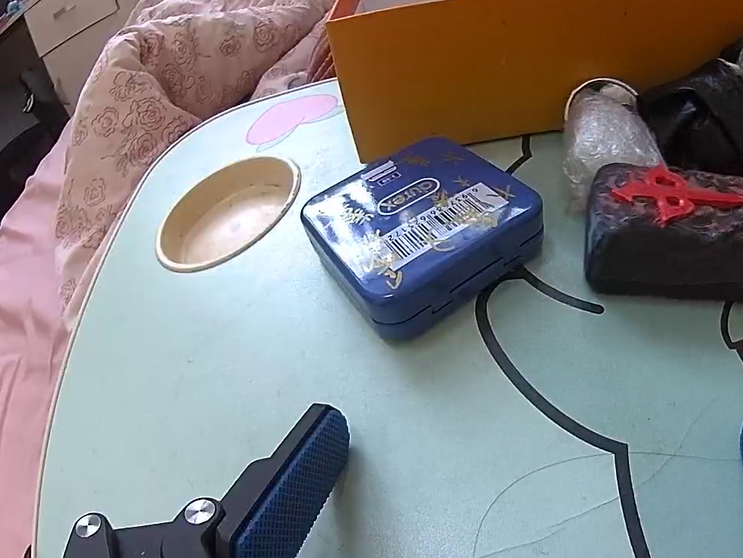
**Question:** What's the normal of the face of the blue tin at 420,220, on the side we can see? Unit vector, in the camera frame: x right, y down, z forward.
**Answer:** [-0.27, -0.63, -0.73]

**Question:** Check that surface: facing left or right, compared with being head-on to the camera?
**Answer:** left

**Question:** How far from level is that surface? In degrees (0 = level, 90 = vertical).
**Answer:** 3°

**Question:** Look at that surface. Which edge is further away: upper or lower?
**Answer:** upper

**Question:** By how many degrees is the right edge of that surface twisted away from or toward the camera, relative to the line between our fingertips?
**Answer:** 0°

